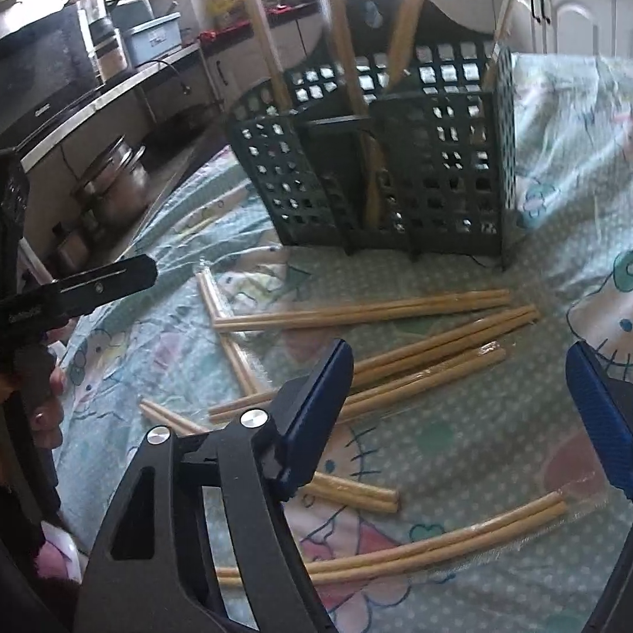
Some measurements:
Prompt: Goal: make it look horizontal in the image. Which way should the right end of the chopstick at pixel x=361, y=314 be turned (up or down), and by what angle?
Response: turn it 6° down

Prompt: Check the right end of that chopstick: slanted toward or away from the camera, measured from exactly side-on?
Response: toward

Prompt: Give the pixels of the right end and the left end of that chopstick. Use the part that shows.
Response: x=510, y=296 and x=213, y=325

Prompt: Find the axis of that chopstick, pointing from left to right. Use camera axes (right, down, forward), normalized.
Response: [0.90, -0.09, -0.44]

